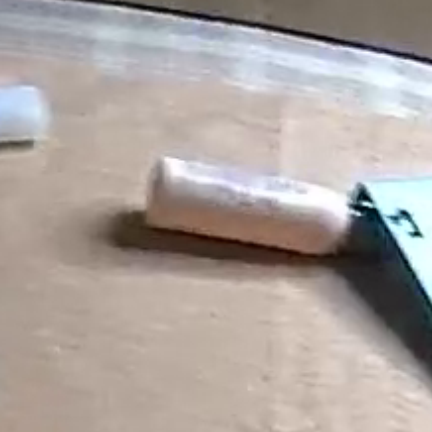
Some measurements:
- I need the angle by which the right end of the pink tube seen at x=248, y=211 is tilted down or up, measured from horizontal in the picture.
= Down by 11 deg.
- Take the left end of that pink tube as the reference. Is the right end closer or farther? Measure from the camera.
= Farther.
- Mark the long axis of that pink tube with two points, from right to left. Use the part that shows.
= x=354, y=232 and x=141, y=192
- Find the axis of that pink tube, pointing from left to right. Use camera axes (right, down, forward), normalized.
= [0.97, 0.18, 0.16]
